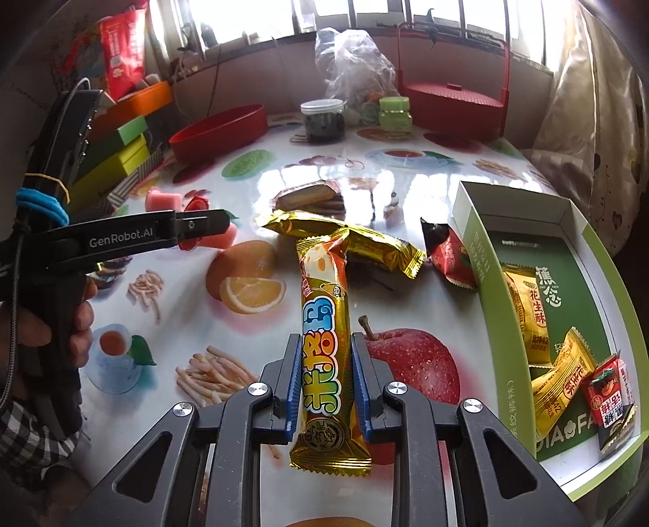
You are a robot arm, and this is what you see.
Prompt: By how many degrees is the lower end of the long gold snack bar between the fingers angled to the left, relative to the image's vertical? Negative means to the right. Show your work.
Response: Ends: lower x=330, y=477; upper x=322, y=228
Result: -2

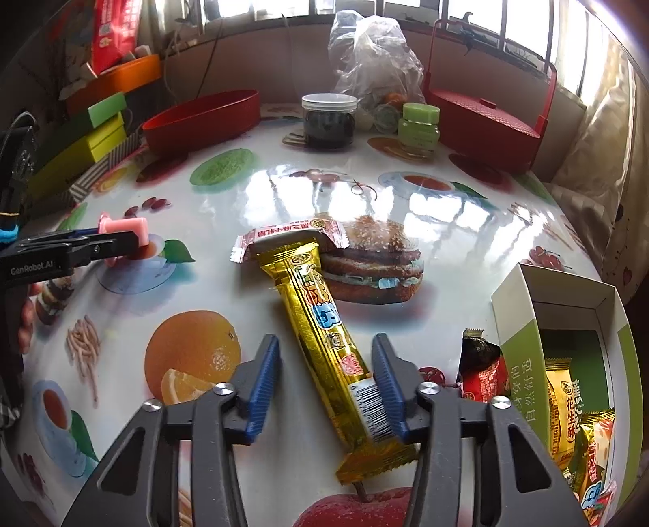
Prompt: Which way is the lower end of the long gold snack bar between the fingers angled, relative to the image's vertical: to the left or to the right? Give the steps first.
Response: Ends: lower x=386, y=473; upper x=283, y=244
Result: to the right

